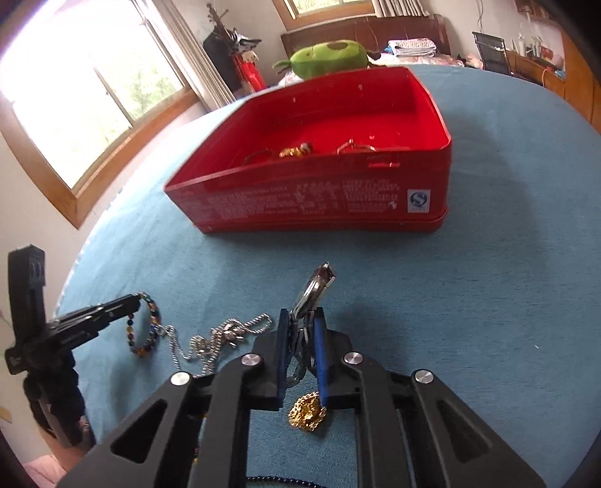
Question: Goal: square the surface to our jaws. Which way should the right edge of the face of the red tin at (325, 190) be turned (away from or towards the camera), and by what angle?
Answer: turn it 16° away from the camera

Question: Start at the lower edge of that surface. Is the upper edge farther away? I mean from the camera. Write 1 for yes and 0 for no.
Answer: 0

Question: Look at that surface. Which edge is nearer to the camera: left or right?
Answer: right

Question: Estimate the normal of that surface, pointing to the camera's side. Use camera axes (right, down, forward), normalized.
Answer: (-0.27, 0.79, -0.55)

